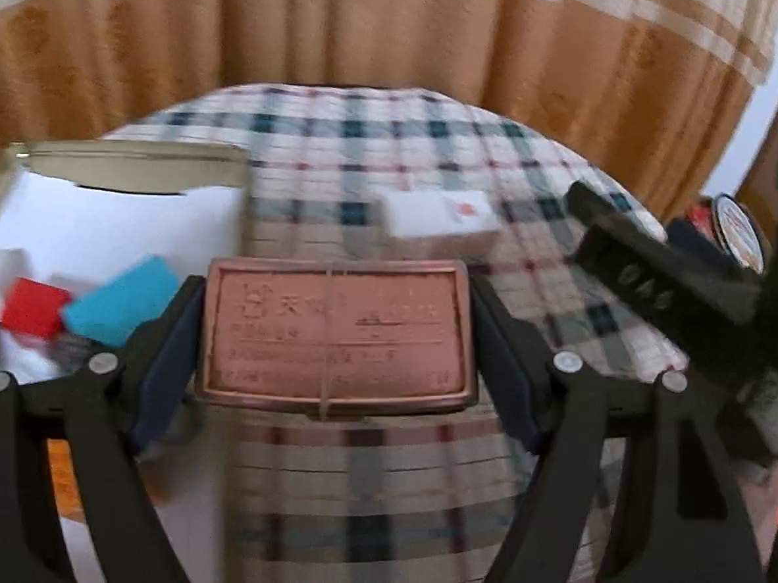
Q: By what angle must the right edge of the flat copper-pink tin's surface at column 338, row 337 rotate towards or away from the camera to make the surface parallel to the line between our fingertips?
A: Turn it away from the camera by 2 degrees.
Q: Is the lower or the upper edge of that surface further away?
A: Upper.
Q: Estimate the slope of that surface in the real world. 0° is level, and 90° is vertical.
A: 13 degrees.
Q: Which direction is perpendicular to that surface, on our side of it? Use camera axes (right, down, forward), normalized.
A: x=0.09, y=-0.37, z=-0.92
